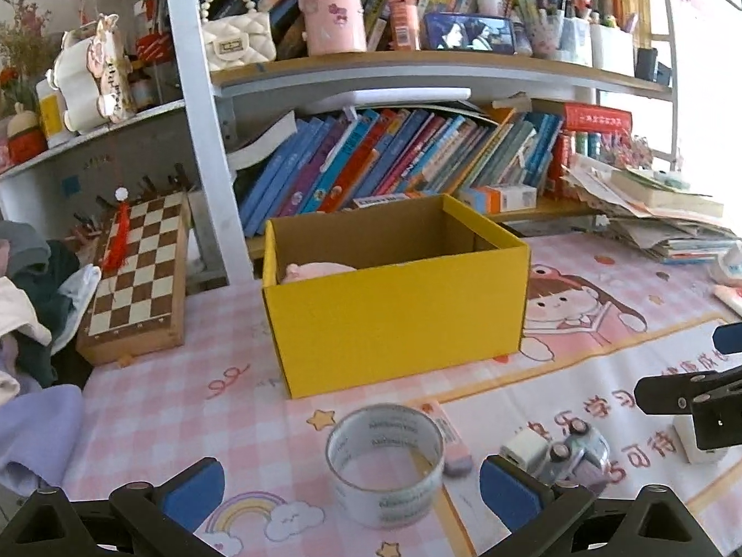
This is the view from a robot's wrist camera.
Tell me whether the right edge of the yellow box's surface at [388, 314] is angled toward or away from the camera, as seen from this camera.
Away from the camera.
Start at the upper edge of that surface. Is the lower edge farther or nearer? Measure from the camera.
Farther.
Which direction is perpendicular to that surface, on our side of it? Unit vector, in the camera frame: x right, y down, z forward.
x=0.21, y=0.41, z=-0.89
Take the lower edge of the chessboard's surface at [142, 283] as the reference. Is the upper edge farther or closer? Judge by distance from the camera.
Farther.
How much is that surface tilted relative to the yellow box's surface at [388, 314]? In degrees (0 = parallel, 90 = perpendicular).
65 deg.
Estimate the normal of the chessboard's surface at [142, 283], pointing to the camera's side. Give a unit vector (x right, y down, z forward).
x=0.02, y=-0.64, z=-0.76
